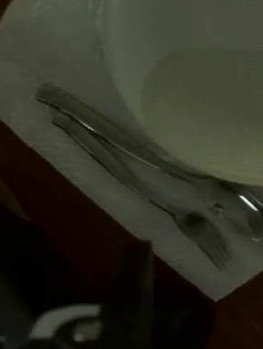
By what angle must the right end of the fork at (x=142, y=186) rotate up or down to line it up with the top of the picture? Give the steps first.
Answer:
Ends: right (x=232, y=259); left (x=49, y=112)
Result: Turn it 39 deg up
